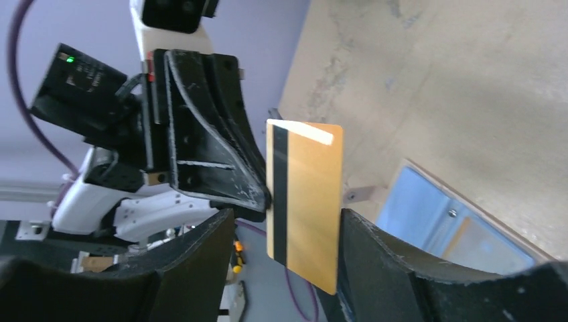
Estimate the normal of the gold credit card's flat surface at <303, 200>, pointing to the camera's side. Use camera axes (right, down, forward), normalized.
[-0.70, 0.14, -0.70]
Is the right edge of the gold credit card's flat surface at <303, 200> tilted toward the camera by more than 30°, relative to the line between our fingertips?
Yes.
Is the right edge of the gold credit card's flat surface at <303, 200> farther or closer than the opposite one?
Closer.
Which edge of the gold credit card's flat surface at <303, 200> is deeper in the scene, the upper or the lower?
Lower.
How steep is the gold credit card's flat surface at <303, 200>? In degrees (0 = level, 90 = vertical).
27°.
